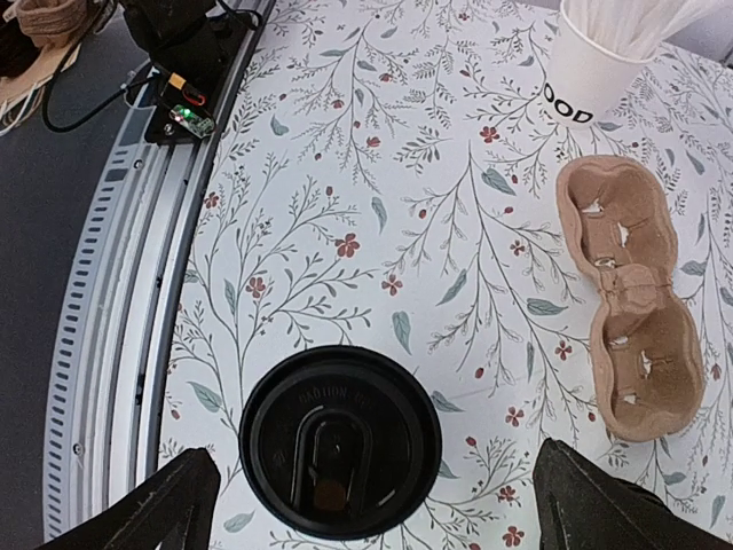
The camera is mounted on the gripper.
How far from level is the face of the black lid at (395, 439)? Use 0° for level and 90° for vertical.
4°

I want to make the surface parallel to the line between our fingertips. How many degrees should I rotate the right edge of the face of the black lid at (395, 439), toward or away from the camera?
turn it 4° away from the camera

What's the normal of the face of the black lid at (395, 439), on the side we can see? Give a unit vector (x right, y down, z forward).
(-0.08, -0.23, -0.97)

